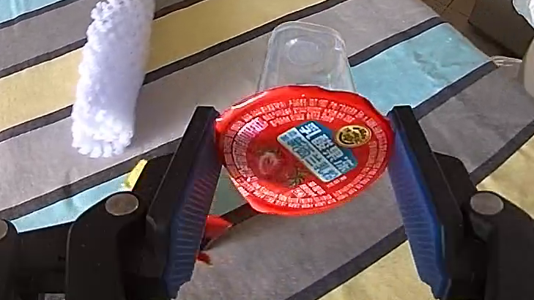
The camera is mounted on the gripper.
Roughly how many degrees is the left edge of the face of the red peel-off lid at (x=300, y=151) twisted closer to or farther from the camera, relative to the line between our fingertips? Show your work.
Normal (right, down, forward): (-0.06, 0.65, -0.75)
Line between the fingertips: (1.00, 0.02, -0.07)
Result: 0°
